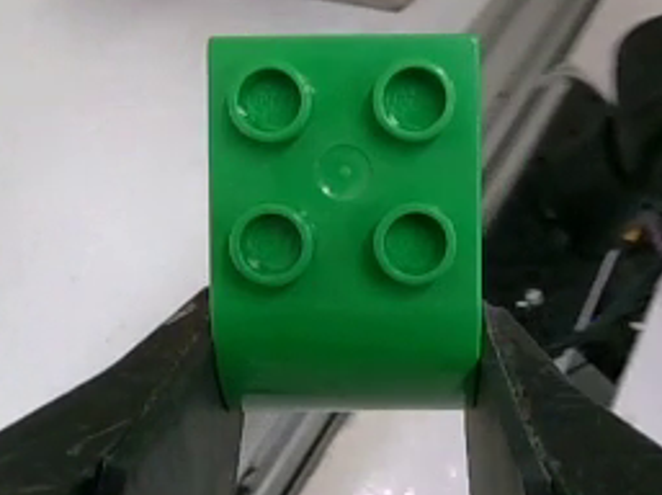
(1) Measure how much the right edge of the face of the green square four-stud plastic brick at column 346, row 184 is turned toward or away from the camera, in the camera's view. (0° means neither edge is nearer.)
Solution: 7° toward.
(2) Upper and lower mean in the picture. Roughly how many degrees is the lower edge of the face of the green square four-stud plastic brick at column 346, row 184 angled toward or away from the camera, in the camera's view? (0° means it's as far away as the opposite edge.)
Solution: 4° away.
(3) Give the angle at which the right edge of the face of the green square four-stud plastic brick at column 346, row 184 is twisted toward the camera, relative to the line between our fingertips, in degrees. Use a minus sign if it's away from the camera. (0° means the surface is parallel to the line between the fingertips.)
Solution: 4
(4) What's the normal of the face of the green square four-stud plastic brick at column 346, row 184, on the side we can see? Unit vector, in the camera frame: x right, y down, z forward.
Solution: (-0.13, 0.14, -0.98)
